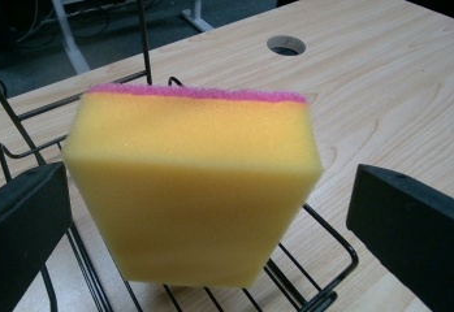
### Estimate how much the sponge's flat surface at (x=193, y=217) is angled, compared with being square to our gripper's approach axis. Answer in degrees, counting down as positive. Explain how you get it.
Normal (right, down, forward): [0.04, 0.75, -0.66]
Fingers: [-0.16, -0.30, 0.94]
Result: 31

